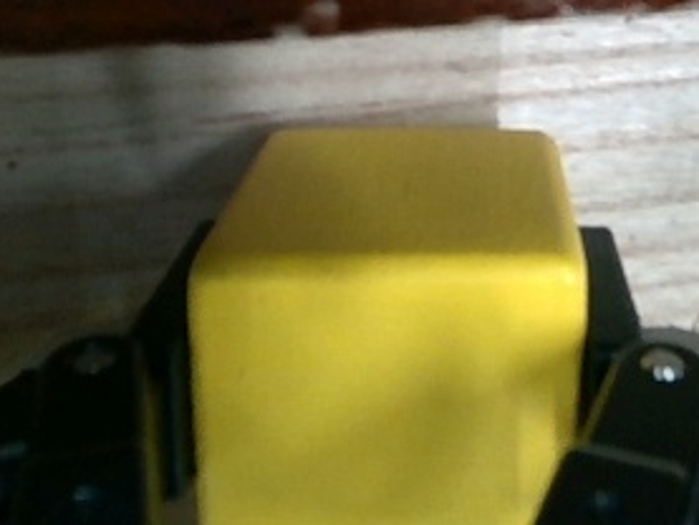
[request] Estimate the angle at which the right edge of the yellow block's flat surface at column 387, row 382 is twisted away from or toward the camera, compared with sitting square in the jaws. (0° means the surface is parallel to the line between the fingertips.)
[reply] 2° away from the camera.
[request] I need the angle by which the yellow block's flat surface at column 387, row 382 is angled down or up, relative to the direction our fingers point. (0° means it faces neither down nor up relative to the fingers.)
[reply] 1° up.
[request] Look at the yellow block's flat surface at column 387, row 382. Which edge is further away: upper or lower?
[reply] The lower edge.
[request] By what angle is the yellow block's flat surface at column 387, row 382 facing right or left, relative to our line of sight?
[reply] 2° left.
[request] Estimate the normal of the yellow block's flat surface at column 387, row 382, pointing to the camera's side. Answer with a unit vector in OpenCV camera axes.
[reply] x=-0.07, y=0.42, z=-0.91
